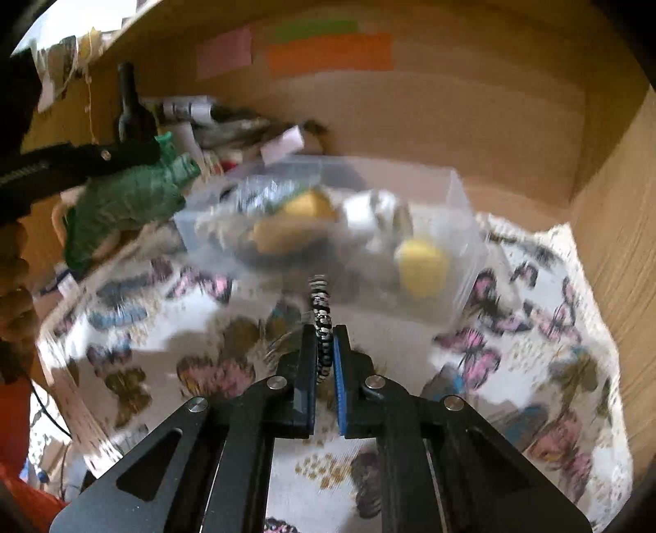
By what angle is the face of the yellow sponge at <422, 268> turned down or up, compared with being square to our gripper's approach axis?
31 deg down.

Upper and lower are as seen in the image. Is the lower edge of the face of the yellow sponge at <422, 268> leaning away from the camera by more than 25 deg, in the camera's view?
Yep.

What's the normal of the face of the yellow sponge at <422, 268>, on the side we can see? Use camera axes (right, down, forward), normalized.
[-0.35, 0.65, -0.67]

